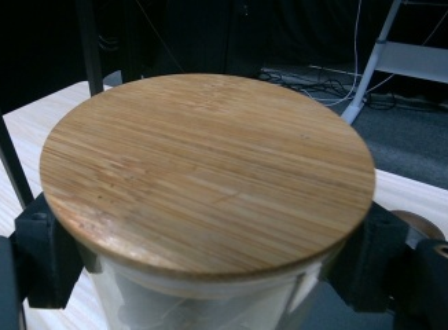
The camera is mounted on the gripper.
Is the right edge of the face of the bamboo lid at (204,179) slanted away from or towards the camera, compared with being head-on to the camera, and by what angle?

away from the camera by 5 degrees

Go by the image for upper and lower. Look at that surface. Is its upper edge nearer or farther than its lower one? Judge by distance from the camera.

farther

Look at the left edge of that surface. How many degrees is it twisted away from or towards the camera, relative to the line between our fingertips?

away from the camera by 2 degrees

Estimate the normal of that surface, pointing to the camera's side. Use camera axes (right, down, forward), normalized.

(0.10, -0.75, -0.65)

